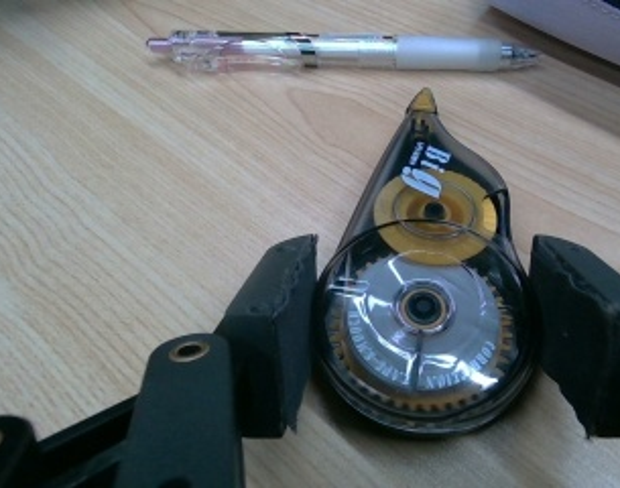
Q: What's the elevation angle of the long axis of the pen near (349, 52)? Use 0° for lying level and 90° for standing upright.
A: 0 degrees.
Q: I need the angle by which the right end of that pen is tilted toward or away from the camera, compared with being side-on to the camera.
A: Toward by 7 degrees.
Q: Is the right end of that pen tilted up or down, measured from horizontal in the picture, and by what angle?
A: Down by 1 degree.
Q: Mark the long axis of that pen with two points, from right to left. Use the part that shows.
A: (537, 54) and (148, 50)
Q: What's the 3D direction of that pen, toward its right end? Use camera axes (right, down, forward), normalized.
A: [0.98, 0.02, -0.19]
